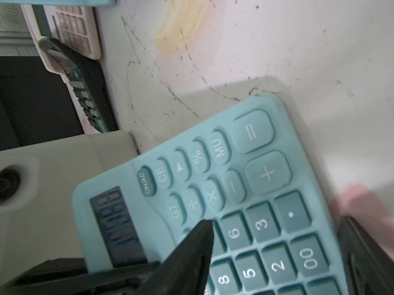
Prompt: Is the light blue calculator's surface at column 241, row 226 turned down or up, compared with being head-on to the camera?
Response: Down

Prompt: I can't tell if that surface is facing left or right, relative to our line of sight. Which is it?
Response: Left

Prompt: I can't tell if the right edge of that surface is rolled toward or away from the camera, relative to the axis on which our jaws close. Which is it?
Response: Toward

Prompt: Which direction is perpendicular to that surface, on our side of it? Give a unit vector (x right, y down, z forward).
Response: (-0.58, 0.18, -0.79)

